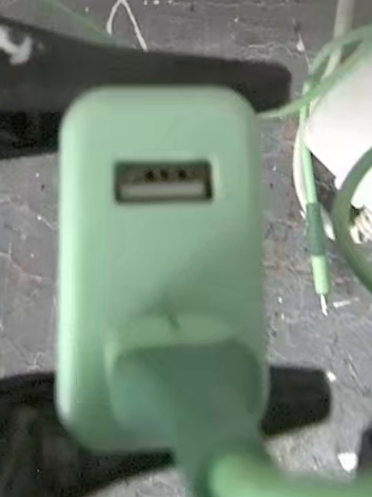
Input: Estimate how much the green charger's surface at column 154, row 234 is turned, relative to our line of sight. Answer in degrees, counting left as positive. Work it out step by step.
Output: Normal (right, down, forward): x=0.06, y=0.08, z=-1.00
Result: -1
